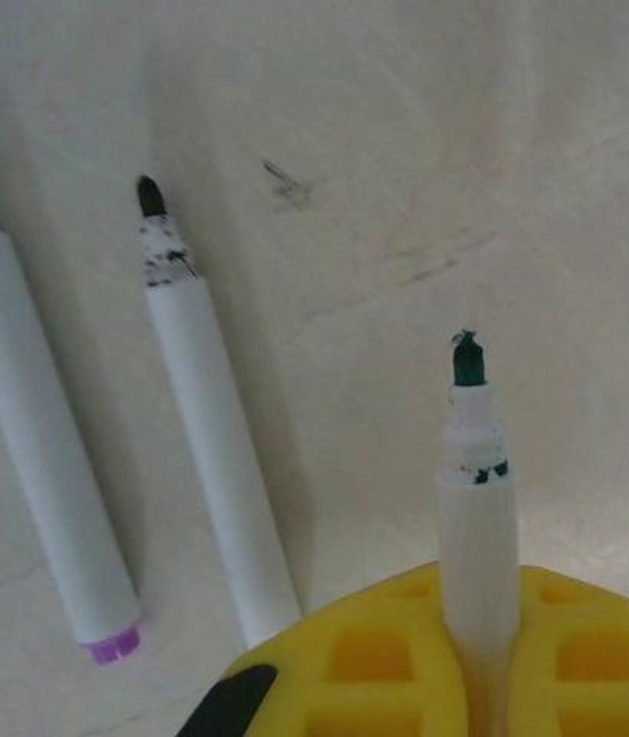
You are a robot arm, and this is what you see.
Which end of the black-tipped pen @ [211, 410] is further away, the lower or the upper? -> lower
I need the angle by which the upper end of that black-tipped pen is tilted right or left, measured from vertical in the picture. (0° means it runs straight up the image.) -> left by 16°
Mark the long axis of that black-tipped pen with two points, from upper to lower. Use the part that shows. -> [145, 177] and [277, 635]
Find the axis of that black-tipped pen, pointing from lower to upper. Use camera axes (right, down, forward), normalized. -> (-0.22, -0.96, -0.17)
